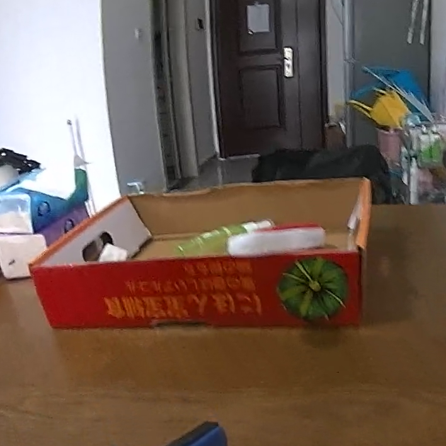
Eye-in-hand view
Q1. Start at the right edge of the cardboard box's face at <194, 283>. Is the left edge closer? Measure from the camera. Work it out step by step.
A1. Normal (right, down, forward): [-0.28, 0.39, -0.88]
Result: no

